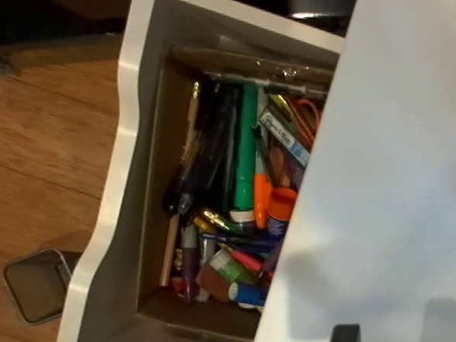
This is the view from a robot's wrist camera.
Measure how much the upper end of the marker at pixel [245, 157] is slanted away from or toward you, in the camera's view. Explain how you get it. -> Ends: upper [247, 85]; lower [242, 226]
Axis, lower to upper (right, down, forward): (0.06, -1.00, -0.05)
Result: Toward me by 1 degree
